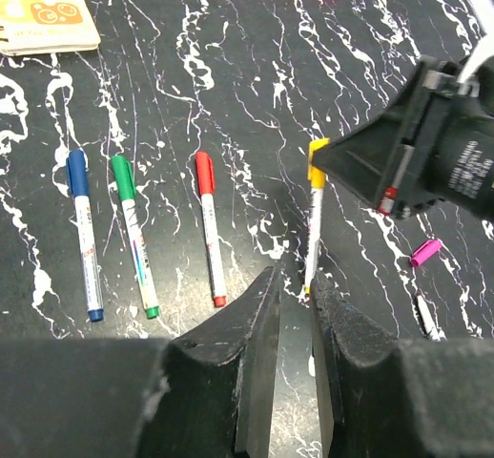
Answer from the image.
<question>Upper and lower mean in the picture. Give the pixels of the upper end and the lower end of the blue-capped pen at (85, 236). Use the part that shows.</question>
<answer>(74, 150) and (97, 321)</answer>
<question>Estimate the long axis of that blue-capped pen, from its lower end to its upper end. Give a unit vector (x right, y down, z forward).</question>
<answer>(-0.22, -0.94, 0.25)</answer>
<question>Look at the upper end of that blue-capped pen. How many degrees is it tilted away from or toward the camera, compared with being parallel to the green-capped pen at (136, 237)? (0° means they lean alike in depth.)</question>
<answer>1 degree toward the camera.</answer>
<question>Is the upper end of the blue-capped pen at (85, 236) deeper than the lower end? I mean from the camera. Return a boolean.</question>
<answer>True</answer>
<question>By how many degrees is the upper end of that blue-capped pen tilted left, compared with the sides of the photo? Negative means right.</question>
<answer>8</answer>
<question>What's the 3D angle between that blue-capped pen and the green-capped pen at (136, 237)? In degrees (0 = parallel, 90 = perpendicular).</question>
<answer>3 degrees.</answer>
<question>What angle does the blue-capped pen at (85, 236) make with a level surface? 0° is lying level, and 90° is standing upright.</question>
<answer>1 degree.</answer>
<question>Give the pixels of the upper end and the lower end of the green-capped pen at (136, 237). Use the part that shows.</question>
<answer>(118, 155) and (153, 318)</answer>
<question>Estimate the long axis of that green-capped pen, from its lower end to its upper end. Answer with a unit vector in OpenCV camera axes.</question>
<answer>(-0.26, -0.93, 0.25)</answer>
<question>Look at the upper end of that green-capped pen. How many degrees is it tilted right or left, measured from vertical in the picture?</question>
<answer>12 degrees left.</answer>
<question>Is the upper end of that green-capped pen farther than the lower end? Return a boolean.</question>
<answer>True</answer>
